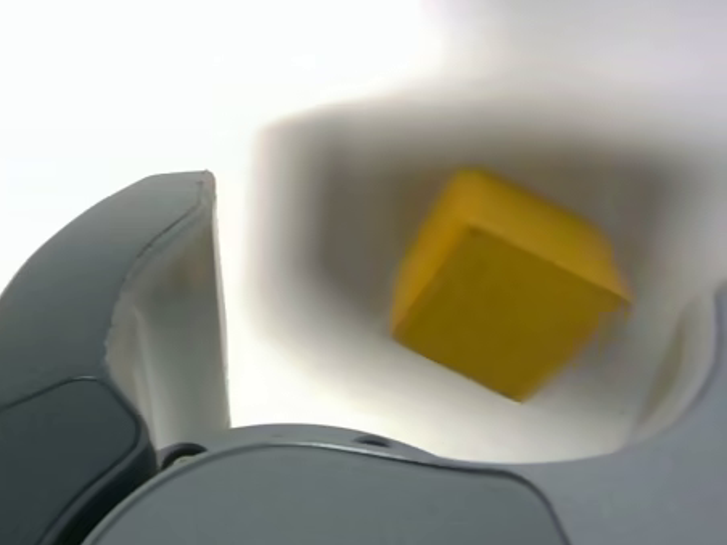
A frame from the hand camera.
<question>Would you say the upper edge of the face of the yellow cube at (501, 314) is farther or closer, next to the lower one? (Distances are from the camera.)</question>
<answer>Closer</answer>
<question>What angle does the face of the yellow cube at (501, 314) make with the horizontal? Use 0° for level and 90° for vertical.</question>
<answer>1°</answer>
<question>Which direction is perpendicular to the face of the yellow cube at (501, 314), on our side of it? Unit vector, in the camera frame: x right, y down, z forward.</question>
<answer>x=-0.11, y=0.49, z=-0.87</answer>
